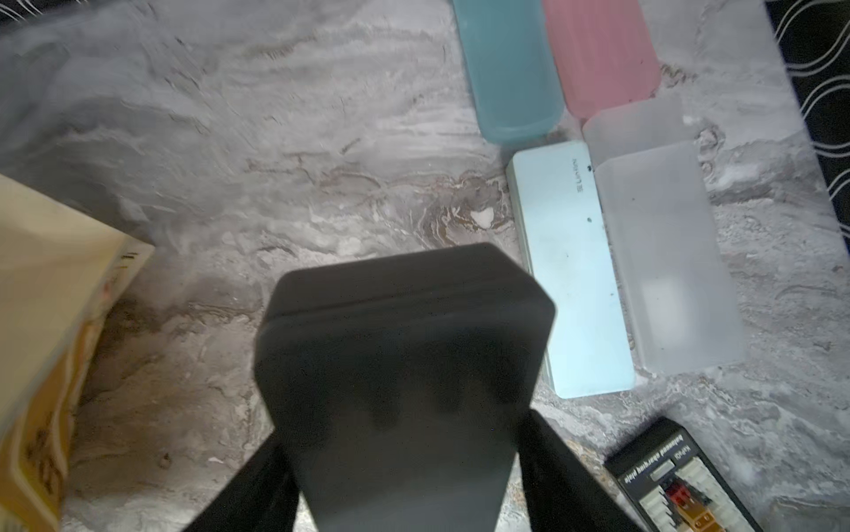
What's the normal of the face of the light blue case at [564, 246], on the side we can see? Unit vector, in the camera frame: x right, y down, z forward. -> [0.00, -0.09, -1.00]
